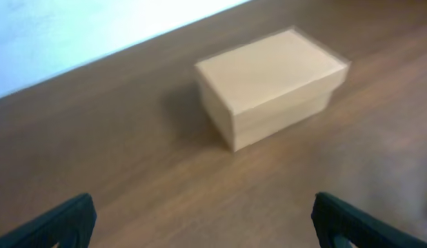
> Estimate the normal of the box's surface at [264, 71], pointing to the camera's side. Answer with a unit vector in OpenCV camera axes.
[-0.08, -0.62, -0.78]
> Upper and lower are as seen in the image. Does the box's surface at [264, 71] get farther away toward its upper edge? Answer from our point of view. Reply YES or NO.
YES
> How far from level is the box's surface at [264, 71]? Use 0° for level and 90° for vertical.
1°
